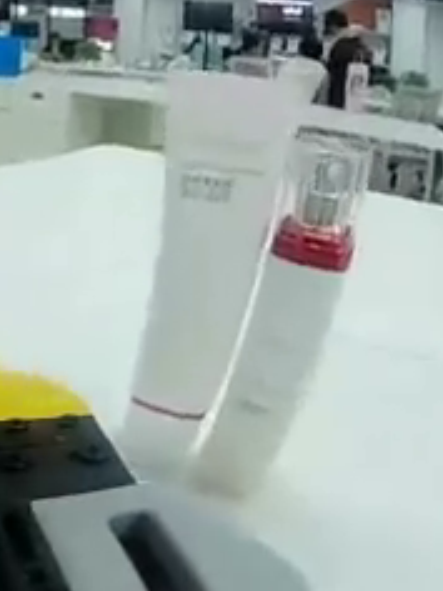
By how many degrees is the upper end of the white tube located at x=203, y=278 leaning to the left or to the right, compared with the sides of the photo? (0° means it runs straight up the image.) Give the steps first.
Ends: upper x=236, y=75; lower x=136, y=473
Result: 14° to the right
